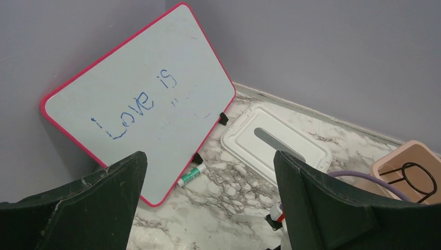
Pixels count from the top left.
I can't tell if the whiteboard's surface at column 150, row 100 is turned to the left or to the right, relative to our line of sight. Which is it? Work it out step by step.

Normal (right, down, forward): [0.74, -0.03, -0.67]
Result: Right.

